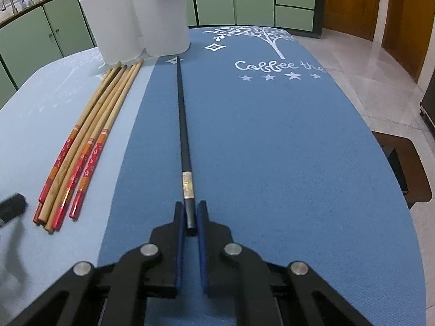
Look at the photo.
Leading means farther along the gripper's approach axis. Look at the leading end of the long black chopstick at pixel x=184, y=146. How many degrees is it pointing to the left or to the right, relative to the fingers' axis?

left by 5°

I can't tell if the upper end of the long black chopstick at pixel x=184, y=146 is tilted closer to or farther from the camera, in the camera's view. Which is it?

farther

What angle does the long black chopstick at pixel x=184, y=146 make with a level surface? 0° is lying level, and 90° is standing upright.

1°

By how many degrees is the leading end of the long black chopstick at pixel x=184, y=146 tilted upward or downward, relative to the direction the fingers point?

up by 33°

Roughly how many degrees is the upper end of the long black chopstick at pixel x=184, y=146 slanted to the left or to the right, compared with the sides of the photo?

left by 5°

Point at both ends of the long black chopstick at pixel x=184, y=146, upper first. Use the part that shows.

x=178, y=56 and x=192, y=235

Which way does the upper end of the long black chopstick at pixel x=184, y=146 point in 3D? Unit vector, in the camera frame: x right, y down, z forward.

x=-0.16, y=-0.76, z=0.63

